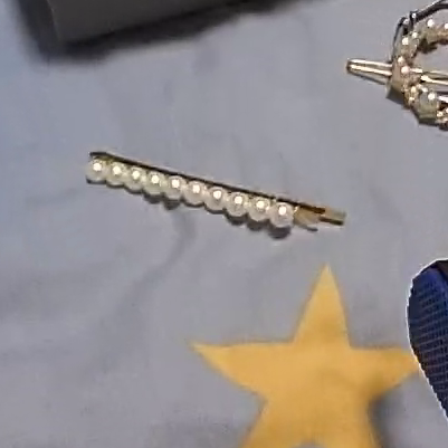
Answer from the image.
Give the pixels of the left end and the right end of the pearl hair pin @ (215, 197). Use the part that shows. (87, 165) and (343, 228)
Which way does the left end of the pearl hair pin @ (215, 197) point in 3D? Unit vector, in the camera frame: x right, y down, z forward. [-0.95, -0.25, 0.17]
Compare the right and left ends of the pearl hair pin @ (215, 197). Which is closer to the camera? Right
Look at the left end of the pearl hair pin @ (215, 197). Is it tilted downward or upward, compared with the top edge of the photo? Up
